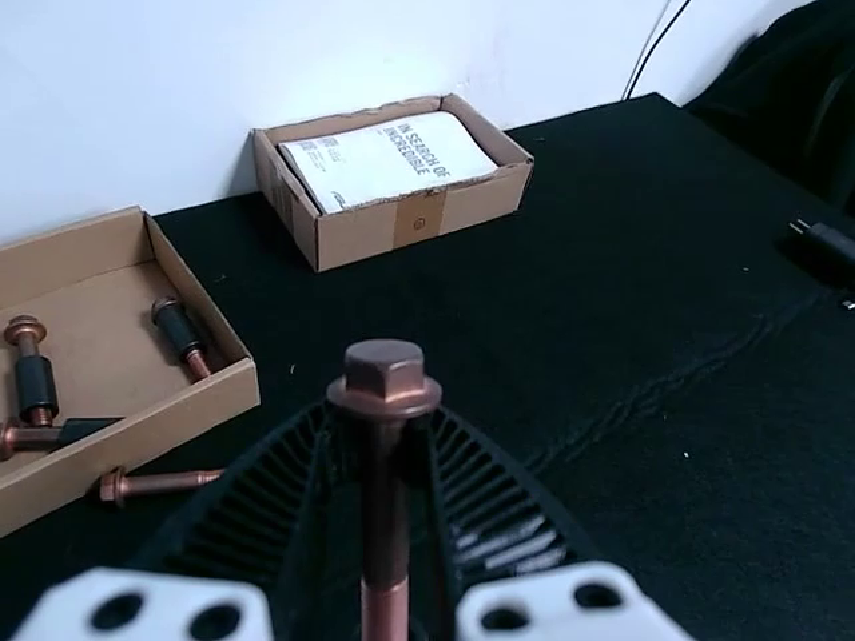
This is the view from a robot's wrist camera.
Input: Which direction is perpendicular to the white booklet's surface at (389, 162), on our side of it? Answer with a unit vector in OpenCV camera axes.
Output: (0.14, -0.64, -0.75)
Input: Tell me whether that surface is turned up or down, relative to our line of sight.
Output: up
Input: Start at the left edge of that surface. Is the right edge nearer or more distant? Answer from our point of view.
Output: more distant
